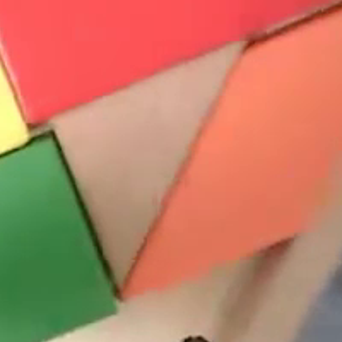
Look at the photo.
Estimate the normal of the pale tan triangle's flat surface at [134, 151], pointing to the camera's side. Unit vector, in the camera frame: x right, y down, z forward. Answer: x=0.23, y=0.21, z=-0.95
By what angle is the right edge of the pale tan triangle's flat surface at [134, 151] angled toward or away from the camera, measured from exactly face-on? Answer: away from the camera by 11 degrees
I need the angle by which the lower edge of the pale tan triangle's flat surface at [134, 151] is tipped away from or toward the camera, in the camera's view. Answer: away from the camera by 11 degrees
